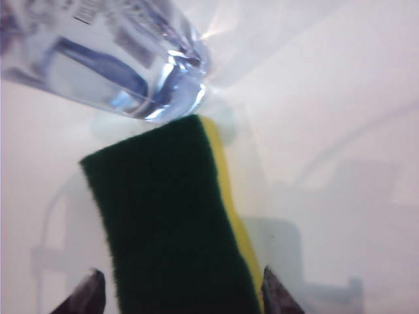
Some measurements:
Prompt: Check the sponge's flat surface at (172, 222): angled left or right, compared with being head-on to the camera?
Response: left

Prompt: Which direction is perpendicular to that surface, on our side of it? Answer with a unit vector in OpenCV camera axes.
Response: x=-0.32, y=-0.02, z=-0.95

